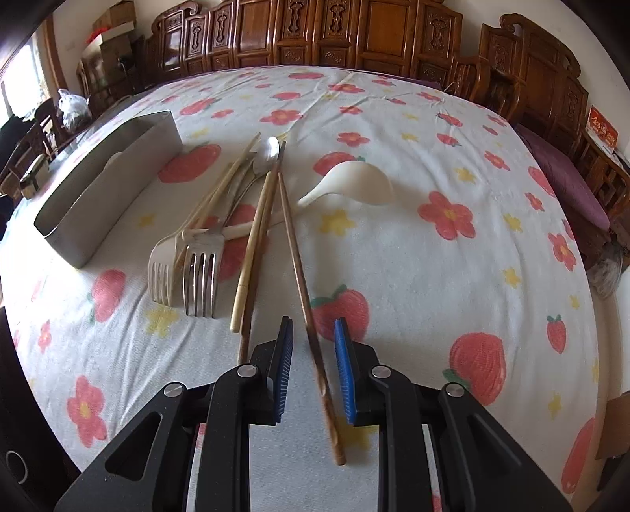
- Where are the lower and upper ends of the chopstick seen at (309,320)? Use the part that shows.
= (342,465) and (279,172)
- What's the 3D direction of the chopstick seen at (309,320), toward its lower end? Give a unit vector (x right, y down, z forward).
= x=0.20, y=0.80, z=-0.56
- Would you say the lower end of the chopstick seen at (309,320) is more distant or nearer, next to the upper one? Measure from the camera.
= nearer
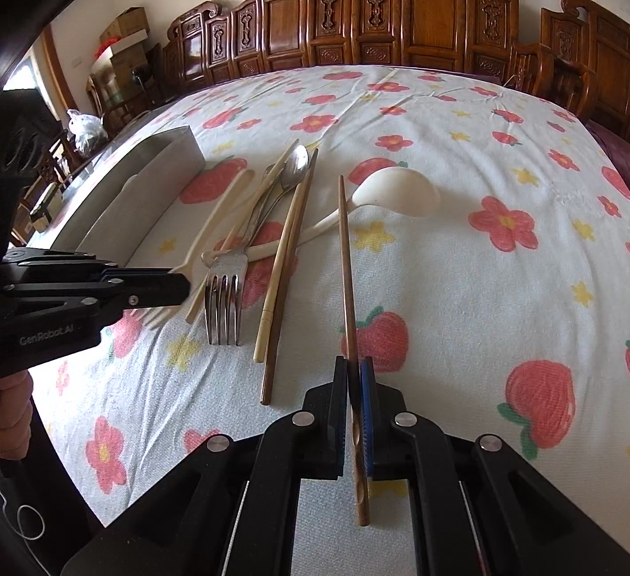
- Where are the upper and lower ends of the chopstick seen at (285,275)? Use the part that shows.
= (317,148) and (265,405)
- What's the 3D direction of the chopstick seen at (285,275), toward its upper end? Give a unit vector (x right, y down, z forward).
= x=0.11, y=-0.85, z=0.51
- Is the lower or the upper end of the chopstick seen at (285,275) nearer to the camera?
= the lower end
